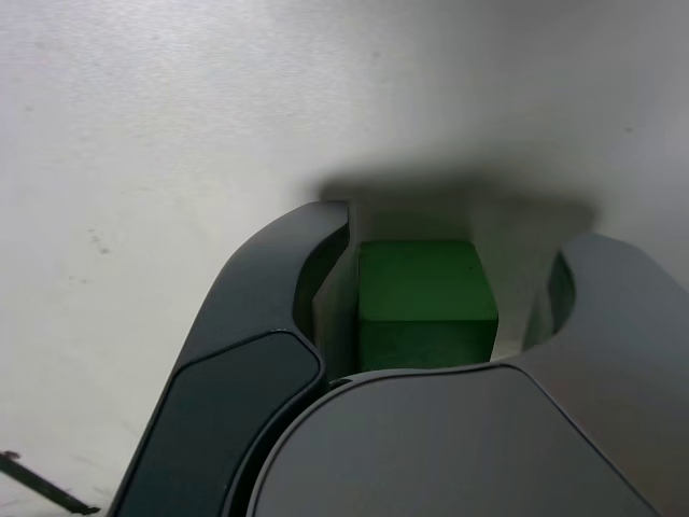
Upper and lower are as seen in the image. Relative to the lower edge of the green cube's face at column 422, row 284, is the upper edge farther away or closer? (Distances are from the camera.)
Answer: Farther away.
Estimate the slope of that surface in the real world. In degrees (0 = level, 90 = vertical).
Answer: 88 deg.
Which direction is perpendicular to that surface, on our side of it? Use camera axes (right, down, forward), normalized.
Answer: [-0.04, -0.81, -0.59]
